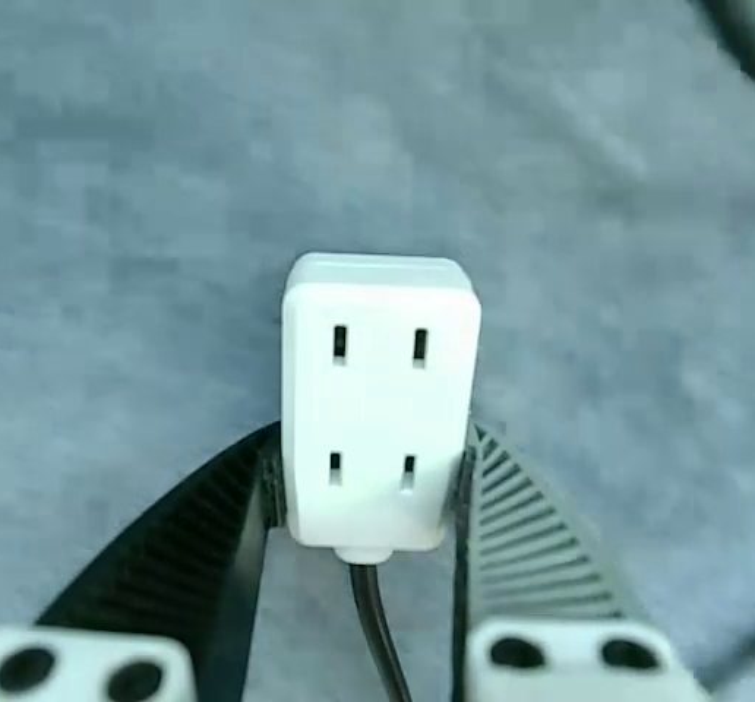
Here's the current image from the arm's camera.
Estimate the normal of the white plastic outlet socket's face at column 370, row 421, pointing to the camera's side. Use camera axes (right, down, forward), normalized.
(0.06, 0.41, -0.91)
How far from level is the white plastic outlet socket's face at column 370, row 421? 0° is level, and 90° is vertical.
5 deg
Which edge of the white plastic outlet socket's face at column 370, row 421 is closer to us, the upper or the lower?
The upper edge
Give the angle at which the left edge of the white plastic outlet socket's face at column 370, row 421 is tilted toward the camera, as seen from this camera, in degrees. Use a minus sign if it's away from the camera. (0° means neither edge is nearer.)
3
